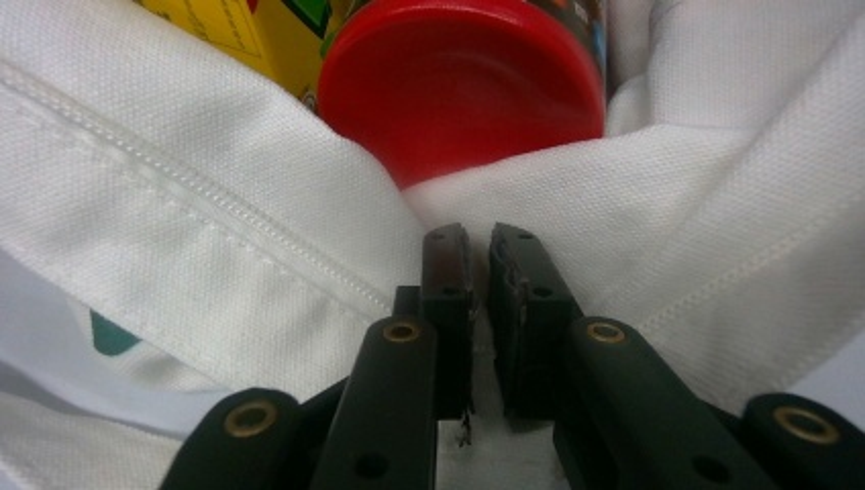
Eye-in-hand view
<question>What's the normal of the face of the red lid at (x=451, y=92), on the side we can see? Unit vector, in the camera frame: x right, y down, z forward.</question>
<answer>(-0.17, 0.83, -0.54)</answer>
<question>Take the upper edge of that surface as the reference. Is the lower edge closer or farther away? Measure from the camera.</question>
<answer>farther away</answer>
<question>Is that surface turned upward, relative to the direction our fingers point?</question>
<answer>no</answer>
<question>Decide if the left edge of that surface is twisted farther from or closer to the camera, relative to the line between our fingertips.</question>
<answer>farther</answer>
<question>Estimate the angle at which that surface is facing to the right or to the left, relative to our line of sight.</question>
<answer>left by 10 degrees</answer>
